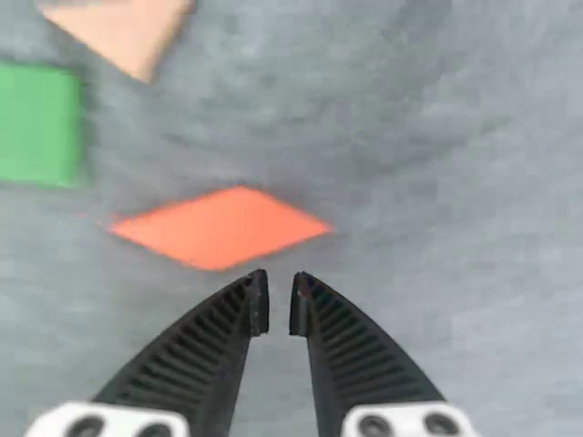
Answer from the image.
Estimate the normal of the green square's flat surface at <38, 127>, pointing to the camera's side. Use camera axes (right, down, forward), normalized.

(0.16, 0.18, -0.97)

